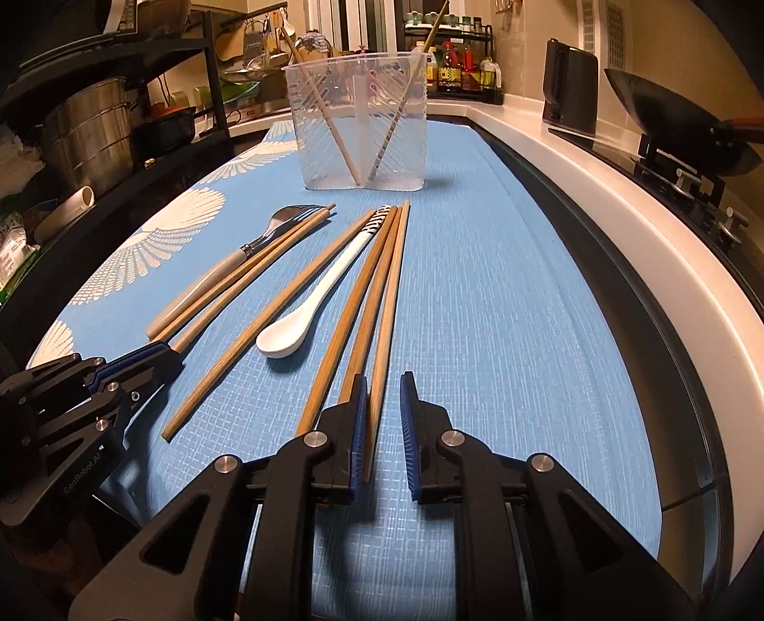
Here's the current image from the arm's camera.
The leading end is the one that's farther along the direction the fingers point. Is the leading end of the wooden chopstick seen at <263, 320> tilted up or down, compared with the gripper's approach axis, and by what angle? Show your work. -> Ends: upper <375, 210>; lower <164, 439>
Axis, lower to upper (right, down, forward): x=0.43, y=-0.65, z=0.63
Fingers: x=0.00, y=-0.25, z=0.97
Result: Up by 32°.
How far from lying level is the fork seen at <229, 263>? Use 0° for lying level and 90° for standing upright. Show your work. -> Ends: left <148, 337>; right <319, 199>
Axis, right to left (right, down, forward): x=-0.50, y=0.64, z=-0.58
Up: x=-0.05, y=-0.71, z=-0.71
Result: 1°.
